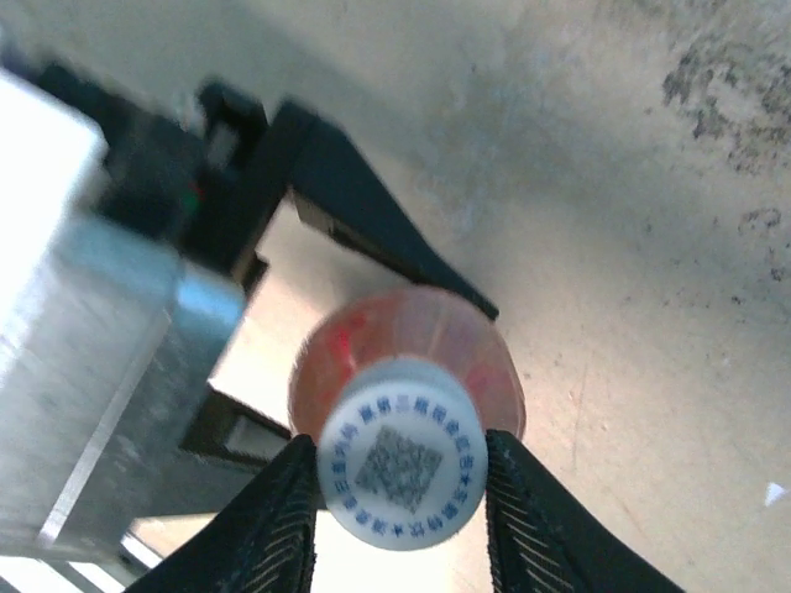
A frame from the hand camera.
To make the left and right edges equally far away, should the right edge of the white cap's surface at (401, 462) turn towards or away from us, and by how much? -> turn it 1 degree away from us
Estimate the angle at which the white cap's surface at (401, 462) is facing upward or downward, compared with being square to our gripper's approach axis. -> 23 degrees up
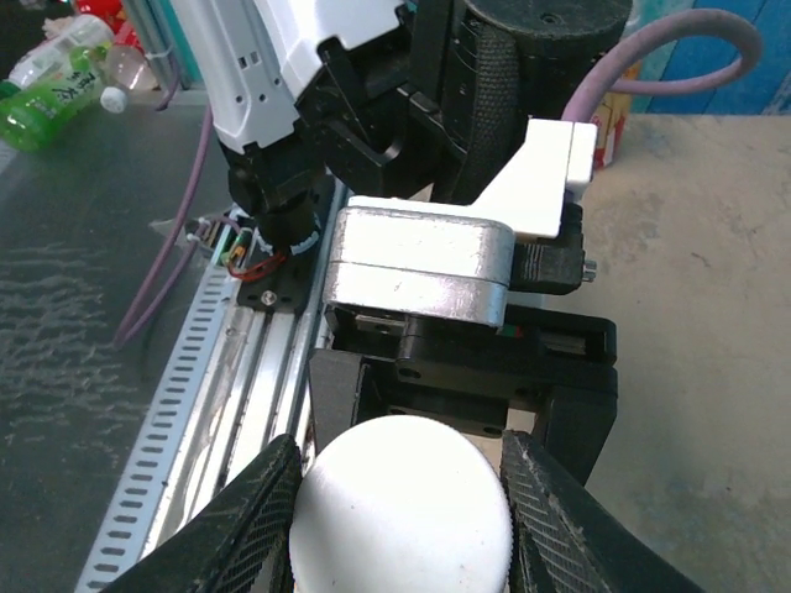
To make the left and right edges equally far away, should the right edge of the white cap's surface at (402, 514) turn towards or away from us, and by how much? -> turn it 4 degrees away from us
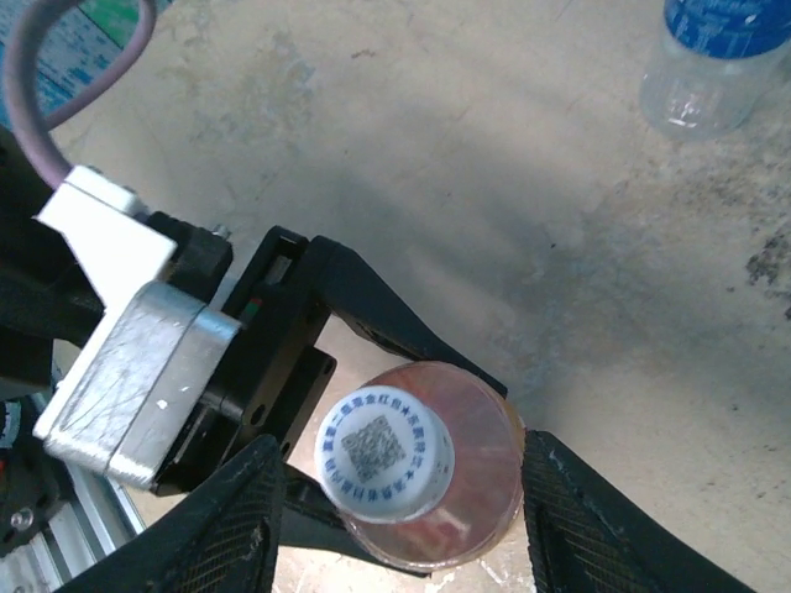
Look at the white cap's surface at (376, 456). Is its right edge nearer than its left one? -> yes
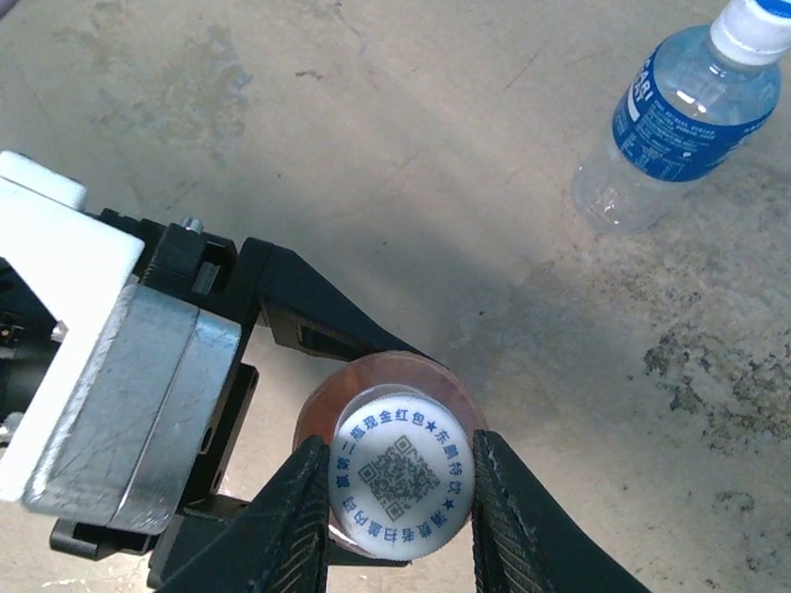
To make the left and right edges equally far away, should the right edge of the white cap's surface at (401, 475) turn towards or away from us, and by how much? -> turn it 2 degrees towards us
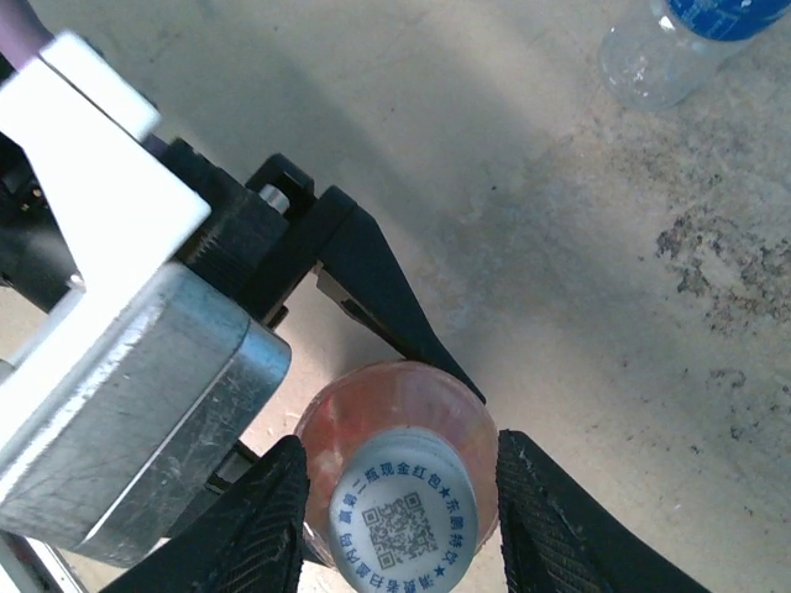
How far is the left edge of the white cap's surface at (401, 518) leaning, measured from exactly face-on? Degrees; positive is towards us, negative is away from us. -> 3
